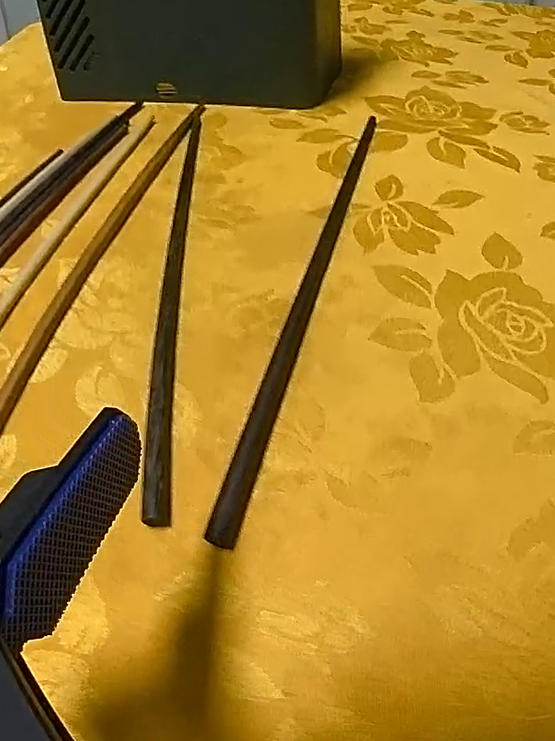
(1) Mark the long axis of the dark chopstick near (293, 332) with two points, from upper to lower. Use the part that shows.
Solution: (375, 117) and (216, 546)
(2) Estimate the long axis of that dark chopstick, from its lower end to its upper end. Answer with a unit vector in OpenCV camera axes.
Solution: [0.29, -0.77, 0.57]
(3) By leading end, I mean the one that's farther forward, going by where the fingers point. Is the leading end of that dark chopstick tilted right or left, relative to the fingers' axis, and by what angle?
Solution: right by 12 deg
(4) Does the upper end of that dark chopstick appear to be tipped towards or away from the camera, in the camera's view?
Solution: away from the camera
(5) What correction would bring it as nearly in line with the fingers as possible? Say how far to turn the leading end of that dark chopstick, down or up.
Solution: turn it down by 26 deg
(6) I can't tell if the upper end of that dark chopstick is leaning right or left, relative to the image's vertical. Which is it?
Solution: right
